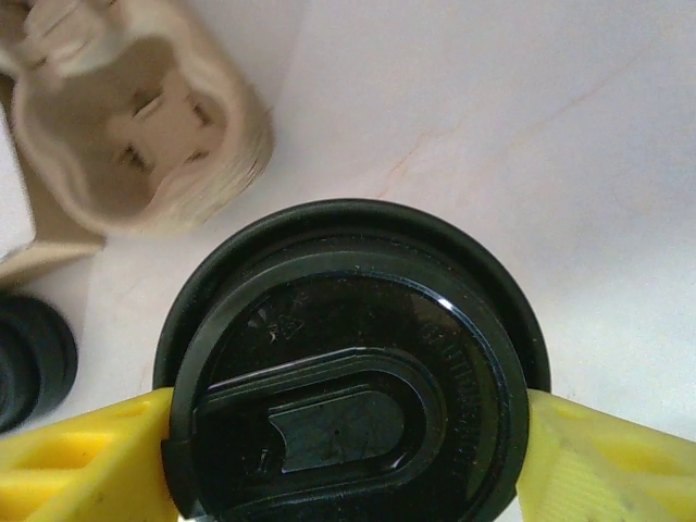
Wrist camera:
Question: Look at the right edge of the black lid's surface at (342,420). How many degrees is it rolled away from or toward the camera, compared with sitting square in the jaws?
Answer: 0°

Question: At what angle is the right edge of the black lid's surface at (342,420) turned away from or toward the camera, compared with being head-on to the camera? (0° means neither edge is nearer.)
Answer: toward by 1°

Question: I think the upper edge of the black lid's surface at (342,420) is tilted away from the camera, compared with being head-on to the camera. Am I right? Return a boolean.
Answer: false

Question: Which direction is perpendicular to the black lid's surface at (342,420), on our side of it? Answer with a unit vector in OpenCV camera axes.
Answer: (0.00, 0.08, -1.00)

